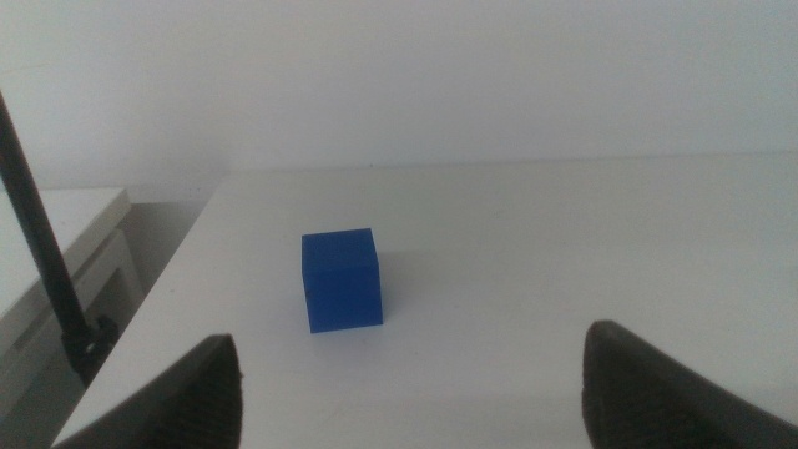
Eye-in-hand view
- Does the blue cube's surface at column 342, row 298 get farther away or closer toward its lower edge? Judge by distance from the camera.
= farther away
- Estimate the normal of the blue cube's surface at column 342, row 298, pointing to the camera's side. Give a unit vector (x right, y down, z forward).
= [0.14, 0.56, -0.82]
